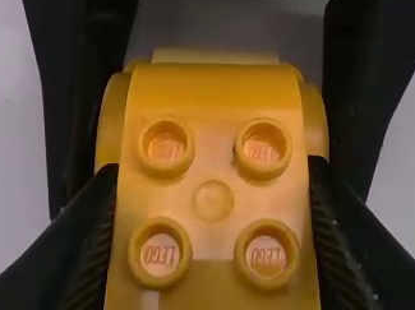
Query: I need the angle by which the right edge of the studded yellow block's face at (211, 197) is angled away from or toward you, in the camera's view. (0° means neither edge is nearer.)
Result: 2° away
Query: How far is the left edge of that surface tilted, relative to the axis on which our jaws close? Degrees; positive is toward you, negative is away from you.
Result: 2
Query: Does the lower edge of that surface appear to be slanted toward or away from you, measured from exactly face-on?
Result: toward
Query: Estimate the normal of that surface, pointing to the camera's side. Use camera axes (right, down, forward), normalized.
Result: x=0.03, y=-0.25, z=-0.97
